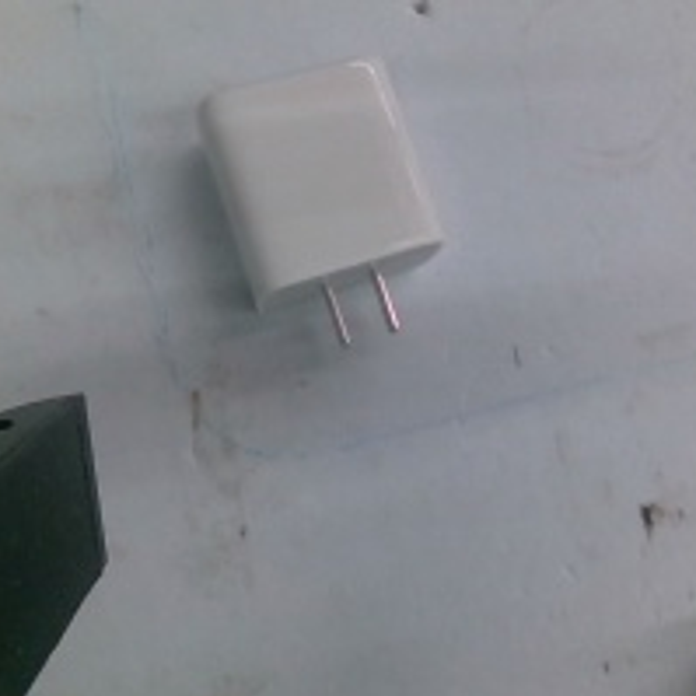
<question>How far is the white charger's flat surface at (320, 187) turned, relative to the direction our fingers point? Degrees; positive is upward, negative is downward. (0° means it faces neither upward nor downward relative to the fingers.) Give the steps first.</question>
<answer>Normal (right, down, forward): (0.11, -0.11, -0.99)
Fingers: (0.03, -0.21, 0.98)
Result: 18</answer>
